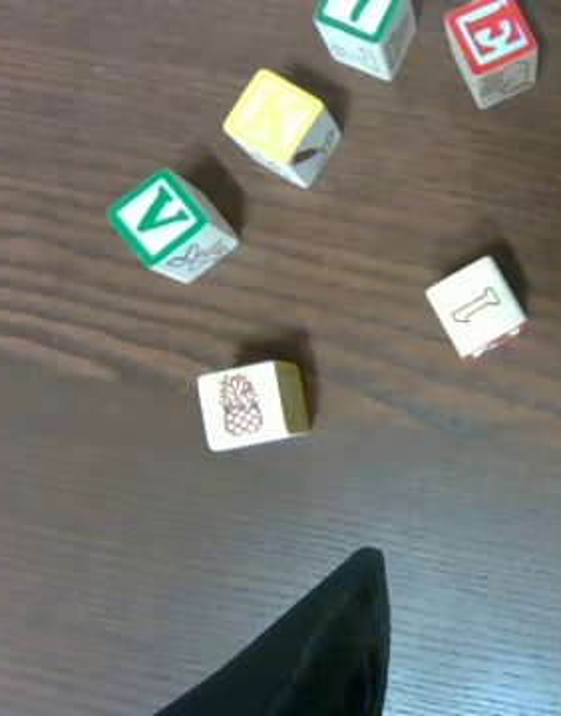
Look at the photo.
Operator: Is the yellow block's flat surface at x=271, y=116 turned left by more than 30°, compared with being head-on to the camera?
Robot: no
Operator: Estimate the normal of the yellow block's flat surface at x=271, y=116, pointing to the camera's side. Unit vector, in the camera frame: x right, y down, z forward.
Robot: x=-0.36, y=-0.05, z=-0.93
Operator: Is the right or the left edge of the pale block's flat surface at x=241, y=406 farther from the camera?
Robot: left
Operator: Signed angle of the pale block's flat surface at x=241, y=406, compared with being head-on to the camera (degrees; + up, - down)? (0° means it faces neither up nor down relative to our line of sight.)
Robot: 0
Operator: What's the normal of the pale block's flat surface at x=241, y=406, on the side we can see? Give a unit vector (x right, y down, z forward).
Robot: x=-0.33, y=-0.07, z=-0.94
